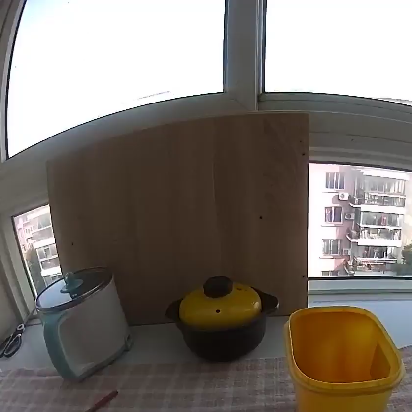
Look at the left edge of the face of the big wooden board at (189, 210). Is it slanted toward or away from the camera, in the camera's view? Away.
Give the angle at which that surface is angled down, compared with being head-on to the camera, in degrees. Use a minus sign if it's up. 6
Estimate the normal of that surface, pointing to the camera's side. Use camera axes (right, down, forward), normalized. (-0.18, 0.09, -0.98)
